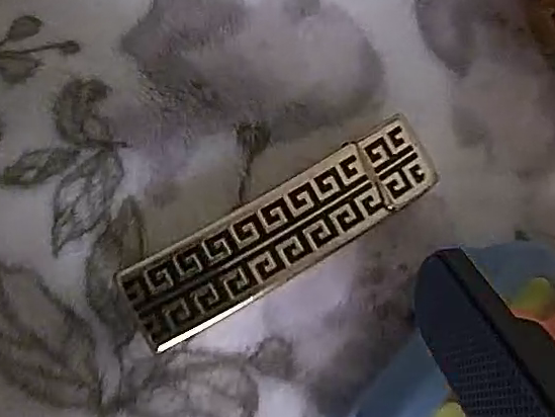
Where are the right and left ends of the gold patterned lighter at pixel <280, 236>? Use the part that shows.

<423, 146> and <132, 318>

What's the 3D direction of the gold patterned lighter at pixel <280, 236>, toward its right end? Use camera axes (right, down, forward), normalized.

x=0.84, y=-0.49, z=0.23

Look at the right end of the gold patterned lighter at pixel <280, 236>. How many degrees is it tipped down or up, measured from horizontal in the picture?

31° up.

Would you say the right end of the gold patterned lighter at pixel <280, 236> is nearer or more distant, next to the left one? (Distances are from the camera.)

More distant.

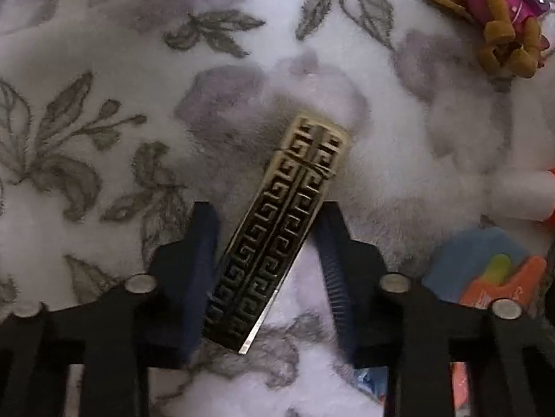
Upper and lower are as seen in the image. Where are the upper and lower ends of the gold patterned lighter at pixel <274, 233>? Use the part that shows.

<329, 120> and <215, 342>

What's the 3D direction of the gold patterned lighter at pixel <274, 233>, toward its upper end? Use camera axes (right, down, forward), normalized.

x=0.45, y=-0.89, z=0.08

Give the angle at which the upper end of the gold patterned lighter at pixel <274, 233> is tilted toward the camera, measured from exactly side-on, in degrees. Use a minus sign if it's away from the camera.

-1

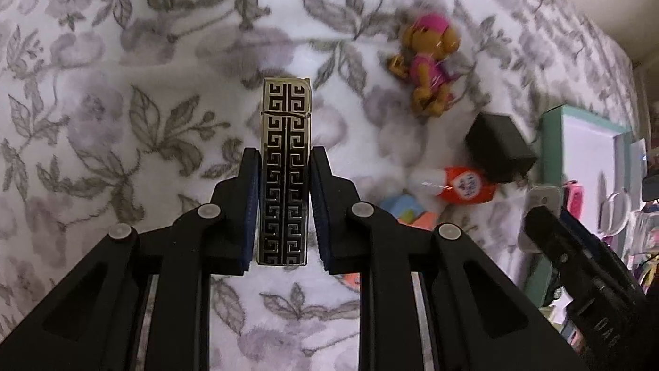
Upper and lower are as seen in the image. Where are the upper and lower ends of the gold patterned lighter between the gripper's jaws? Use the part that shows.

<288, 78> and <280, 265>

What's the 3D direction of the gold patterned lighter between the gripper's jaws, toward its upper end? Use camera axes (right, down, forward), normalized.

x=0.02, y=-1.00, z=-0.05

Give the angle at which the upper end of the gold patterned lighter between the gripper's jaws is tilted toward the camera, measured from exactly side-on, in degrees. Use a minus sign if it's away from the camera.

0

